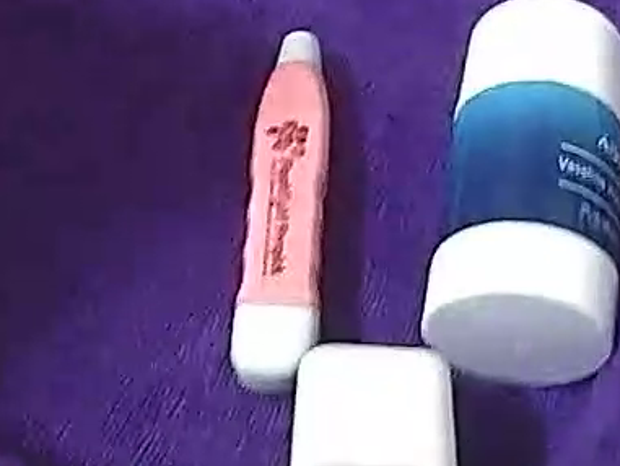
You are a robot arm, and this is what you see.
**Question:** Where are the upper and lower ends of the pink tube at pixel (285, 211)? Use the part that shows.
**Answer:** (302, 31) and (270, 392)

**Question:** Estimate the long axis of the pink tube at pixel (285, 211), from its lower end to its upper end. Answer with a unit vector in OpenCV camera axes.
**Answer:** (0.06, -0.84, 0.54)

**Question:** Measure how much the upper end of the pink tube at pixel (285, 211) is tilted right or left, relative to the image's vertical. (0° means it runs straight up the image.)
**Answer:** 5° right

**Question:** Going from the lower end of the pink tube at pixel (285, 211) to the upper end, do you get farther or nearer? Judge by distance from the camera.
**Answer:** Farther

